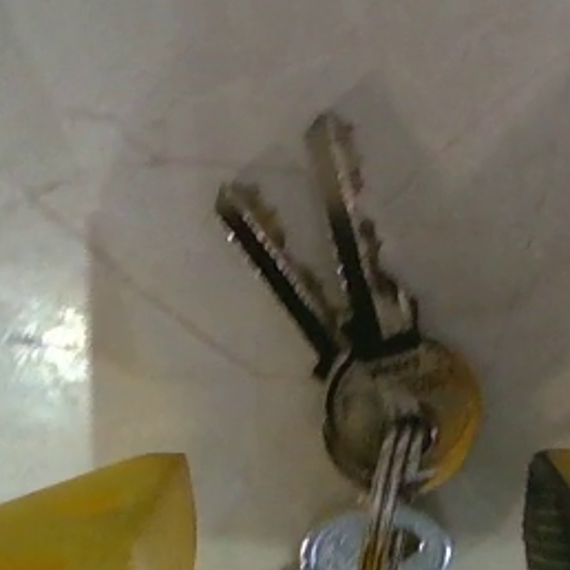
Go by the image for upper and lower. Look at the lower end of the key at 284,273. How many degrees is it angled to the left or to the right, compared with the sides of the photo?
34 deg right
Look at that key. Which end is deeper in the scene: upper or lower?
lower
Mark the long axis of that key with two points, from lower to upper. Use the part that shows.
344,363 and 225,184
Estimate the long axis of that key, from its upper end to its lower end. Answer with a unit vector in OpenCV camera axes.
[0.54, 0.80, 0.24]
